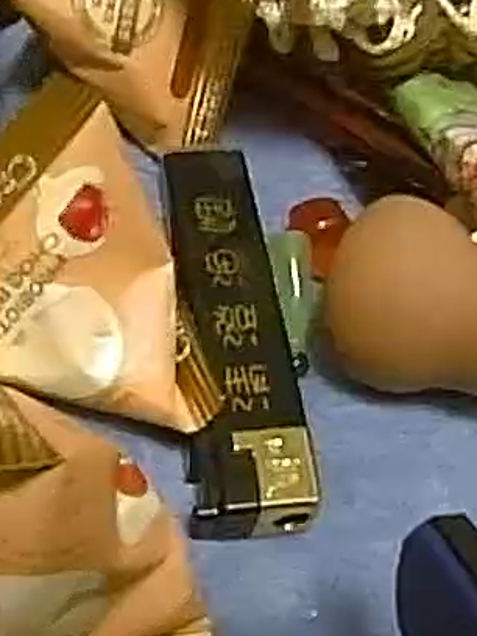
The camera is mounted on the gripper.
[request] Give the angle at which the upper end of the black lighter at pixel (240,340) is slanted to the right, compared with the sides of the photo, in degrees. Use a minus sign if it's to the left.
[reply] -11
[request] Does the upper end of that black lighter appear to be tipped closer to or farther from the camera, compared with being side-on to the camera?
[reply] farther from the camera
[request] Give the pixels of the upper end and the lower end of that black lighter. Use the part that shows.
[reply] (200,147) and (274,534)
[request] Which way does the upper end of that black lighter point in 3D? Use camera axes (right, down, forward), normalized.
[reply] x=-0.16, y=-0.82, z=0.55
